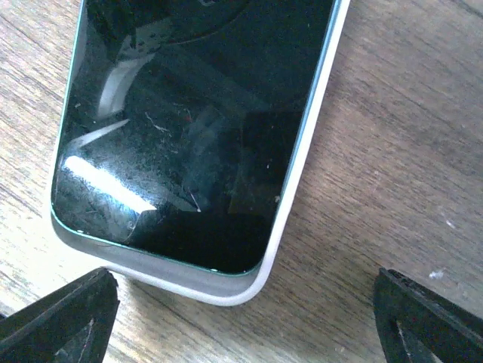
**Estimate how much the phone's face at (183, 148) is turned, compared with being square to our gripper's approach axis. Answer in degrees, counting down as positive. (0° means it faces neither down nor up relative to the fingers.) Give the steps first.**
Normal (right, down, forward): (-0.08, 0.03, -1.00)
Fingers: (0.01, -0.42, 0.91)
Result: -23

